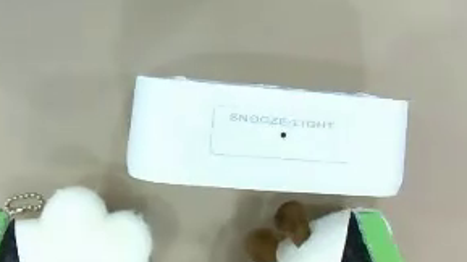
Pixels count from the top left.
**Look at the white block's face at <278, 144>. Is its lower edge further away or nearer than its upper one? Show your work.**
Normal (right, down, forward): [0.15, 0.16, -0.98]
Result: Further away

